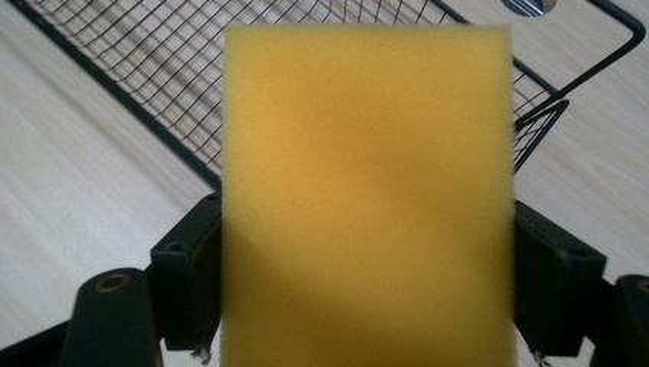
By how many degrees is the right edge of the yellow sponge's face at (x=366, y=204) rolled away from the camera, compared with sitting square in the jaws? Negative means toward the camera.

0

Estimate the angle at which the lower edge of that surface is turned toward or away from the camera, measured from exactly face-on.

3 degrees away

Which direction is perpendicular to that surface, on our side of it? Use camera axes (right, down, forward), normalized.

(0.01, 0.00, -1.00)

